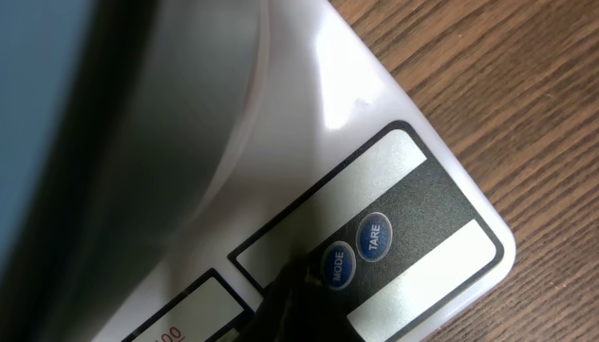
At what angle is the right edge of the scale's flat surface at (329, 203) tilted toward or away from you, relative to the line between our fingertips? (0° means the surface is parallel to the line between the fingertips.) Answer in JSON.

{"direction": "toward", "degrees": 1}

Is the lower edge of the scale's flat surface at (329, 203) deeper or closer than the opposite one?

Deeper.

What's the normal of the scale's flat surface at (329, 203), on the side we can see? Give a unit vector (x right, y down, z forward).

(-0.03, 0.09, -1.00)

